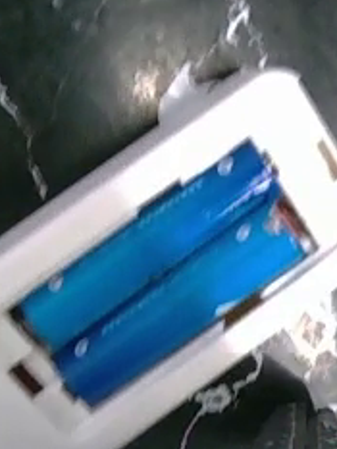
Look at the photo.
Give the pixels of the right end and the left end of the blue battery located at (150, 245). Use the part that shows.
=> (264, 160) and (32, 334)
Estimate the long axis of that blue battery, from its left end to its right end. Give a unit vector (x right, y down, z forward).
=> (0.80, -0.60, -0.02)
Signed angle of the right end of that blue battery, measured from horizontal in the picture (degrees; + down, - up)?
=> -37
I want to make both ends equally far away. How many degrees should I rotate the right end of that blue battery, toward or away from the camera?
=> turn it away from the camera by 3 deg
